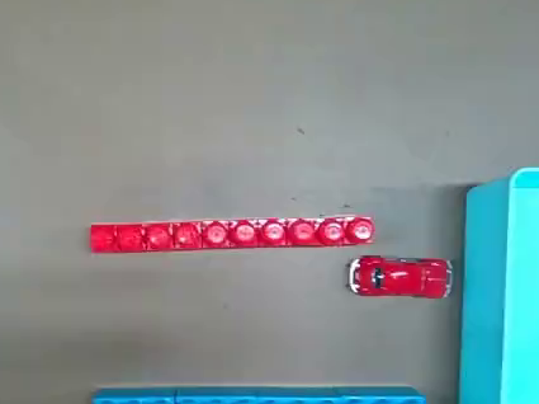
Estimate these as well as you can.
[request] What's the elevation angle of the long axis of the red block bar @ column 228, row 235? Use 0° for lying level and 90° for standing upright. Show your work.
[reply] Ends: left column 90, row 239; right column 373, row 230
Axis, right to left (right, down, forward): [-0.99, 0.03, -0.10]
Up: [0.12, -0.05, -0.99]
Result: 2 degrees
